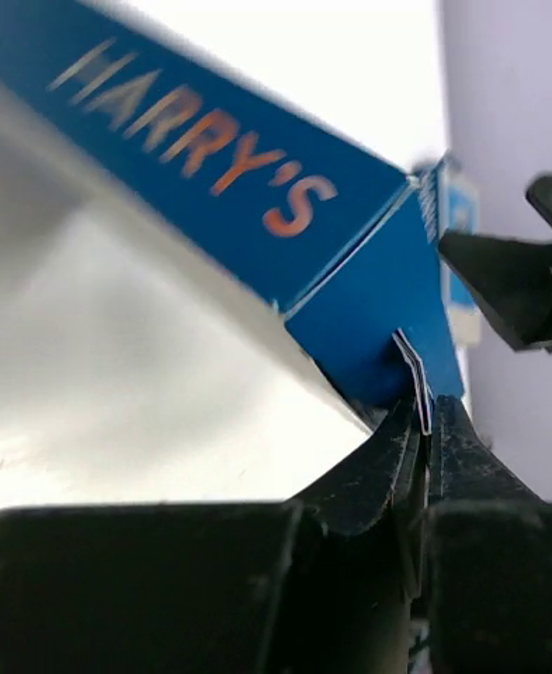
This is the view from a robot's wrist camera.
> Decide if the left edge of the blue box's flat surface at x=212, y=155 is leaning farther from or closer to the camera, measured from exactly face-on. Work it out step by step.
Normal (right, down, forward): [-0.35, -0.40, -0.85]
Result: farther
